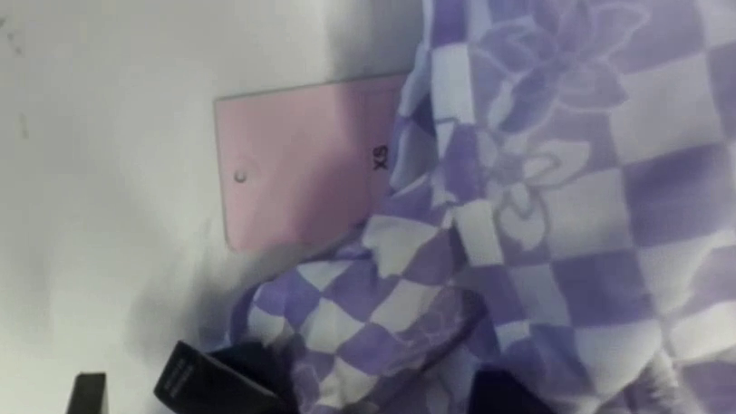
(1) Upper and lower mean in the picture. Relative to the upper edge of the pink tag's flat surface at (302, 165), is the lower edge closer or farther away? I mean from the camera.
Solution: Farther away.
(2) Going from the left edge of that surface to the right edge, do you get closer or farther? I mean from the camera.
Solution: Farther.
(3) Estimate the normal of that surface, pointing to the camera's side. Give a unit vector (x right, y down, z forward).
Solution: [0.23, 0.25, -0.94]
